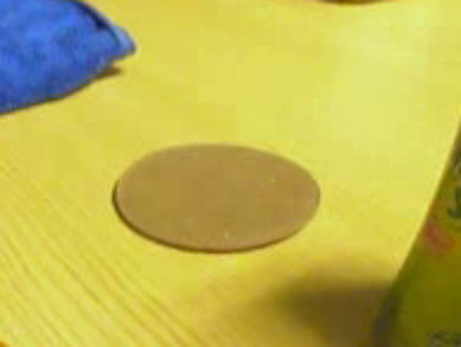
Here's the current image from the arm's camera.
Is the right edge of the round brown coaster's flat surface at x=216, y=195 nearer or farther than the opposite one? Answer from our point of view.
farther
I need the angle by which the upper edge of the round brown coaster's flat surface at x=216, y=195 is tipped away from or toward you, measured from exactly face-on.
away from me by 57 deg
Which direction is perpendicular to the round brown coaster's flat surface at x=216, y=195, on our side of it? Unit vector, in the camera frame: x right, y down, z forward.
(0.12, -0.85, -0.51)
